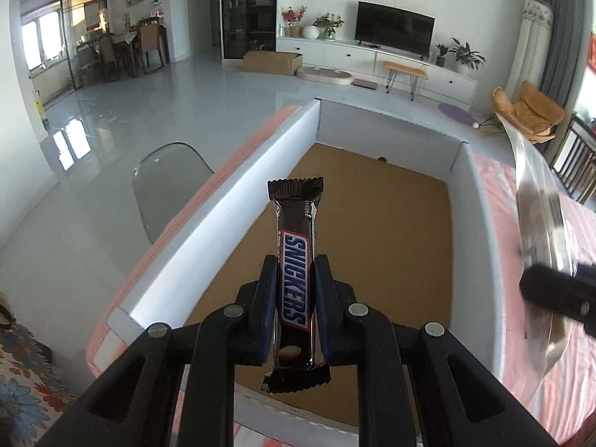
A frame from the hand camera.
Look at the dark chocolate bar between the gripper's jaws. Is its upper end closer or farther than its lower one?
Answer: farther
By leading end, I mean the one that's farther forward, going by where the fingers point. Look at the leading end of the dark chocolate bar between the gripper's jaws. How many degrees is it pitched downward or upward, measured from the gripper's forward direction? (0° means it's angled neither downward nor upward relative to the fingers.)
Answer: up by 37 deg
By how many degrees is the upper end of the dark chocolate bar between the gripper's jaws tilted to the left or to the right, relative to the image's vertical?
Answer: right by 1 deg
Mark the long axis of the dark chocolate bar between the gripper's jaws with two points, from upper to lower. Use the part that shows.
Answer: (297, 176) and (295, 393)
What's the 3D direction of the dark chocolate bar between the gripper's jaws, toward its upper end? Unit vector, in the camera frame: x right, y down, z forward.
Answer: [0.01, -0.85, 0.53]
